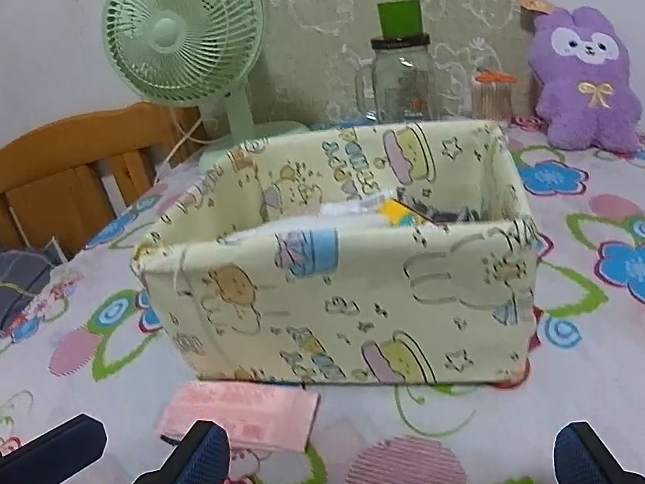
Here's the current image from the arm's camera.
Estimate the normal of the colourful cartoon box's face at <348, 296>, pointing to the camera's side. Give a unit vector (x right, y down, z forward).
(-0.19, 0.53, -0.82)
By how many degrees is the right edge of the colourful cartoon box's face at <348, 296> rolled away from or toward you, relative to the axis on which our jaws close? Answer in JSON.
{"direction": "toward", "degrees": 4}
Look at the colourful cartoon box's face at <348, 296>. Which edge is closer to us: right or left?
right
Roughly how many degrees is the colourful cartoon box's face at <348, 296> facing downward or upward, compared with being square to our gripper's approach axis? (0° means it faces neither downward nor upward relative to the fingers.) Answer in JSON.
{"direction": "down", "degrees": 26}
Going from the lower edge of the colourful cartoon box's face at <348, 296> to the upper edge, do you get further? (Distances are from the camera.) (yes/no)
no
